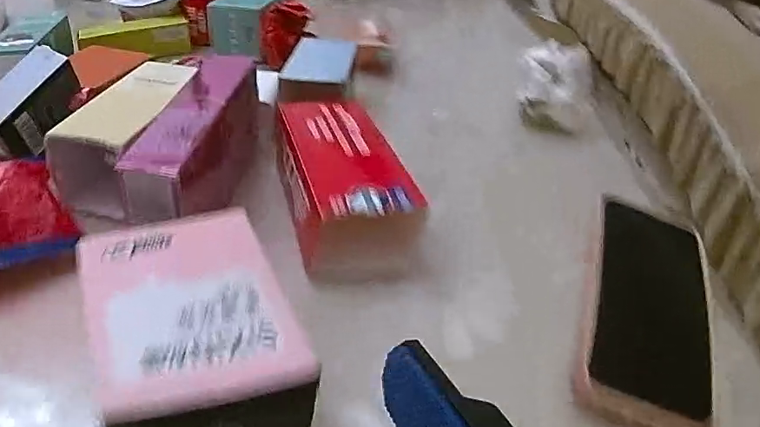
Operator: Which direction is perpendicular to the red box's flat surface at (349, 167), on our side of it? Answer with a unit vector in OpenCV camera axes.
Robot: [0.11, -0.78, -0.61]
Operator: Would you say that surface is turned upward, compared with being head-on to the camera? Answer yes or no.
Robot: yes
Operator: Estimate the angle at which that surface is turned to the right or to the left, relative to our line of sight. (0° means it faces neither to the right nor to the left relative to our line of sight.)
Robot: 7° to the right
